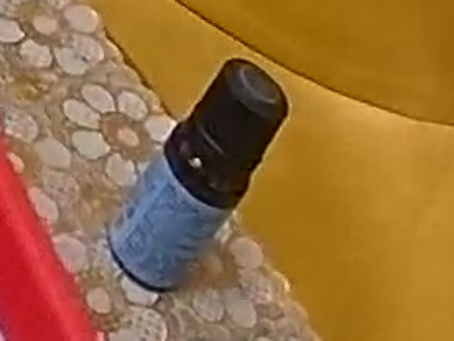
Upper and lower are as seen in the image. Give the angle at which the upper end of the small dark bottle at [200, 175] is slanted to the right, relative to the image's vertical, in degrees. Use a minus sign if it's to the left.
32
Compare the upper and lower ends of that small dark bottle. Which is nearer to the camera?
The upper end
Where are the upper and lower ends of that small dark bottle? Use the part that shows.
[263, 69] and [132, 278]
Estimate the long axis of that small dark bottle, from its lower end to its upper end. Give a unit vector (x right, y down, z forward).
[0.53, -0.73, -0.43]
